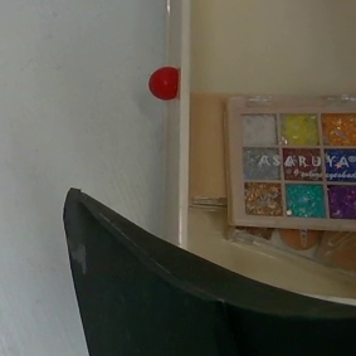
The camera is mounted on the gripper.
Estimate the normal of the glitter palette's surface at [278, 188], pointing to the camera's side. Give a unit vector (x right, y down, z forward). [0.11, -0.17, -0.98]
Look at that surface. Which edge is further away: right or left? the right edge
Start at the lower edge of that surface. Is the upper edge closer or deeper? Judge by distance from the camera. deeper
